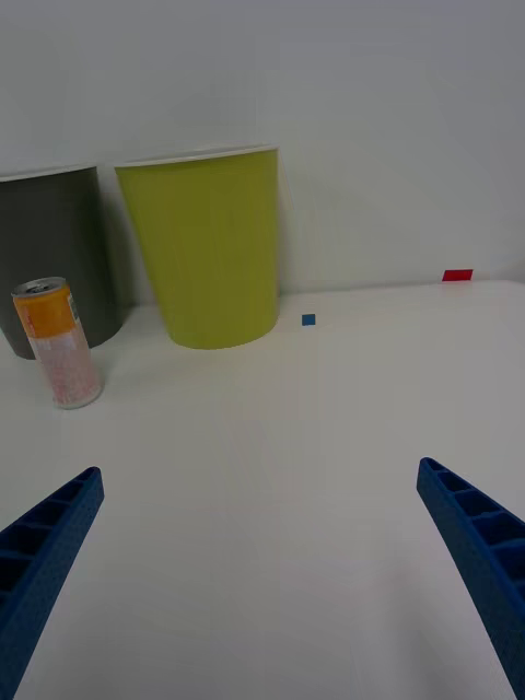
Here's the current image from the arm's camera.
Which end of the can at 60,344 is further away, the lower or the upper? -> lower
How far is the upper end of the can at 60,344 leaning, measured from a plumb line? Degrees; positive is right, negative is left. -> -3
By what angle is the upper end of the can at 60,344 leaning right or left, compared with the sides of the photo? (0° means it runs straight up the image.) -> left by 23°
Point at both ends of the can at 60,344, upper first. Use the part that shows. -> 33,280 and 85,405
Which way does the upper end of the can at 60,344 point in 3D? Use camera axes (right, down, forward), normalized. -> (-0.13, -0.86, -0.50)
